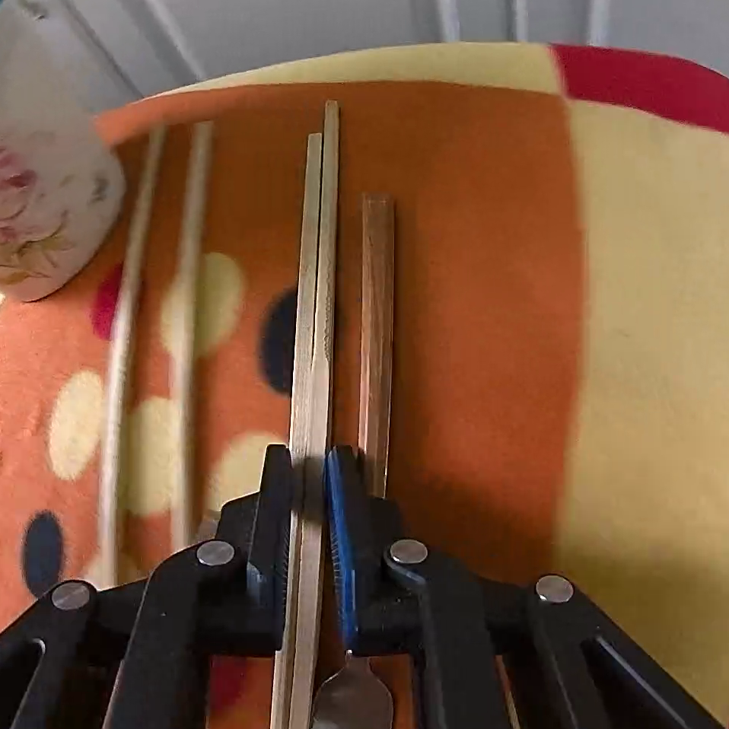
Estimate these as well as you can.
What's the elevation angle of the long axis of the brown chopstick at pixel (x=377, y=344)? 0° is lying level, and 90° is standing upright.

1°.

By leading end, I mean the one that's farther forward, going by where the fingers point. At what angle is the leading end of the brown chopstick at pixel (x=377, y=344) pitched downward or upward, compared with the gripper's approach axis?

Upward by 55°.

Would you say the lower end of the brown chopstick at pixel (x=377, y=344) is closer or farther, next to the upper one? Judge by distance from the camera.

Closer.

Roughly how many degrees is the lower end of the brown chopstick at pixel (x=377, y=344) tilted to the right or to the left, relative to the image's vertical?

To the left by 1°.

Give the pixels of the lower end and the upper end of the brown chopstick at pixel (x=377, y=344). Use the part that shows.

(x=372, y=496) and (x=377, y=193)

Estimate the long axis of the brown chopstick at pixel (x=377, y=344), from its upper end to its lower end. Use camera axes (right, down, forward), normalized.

x=-0.03, y=0.95, z=-0.31

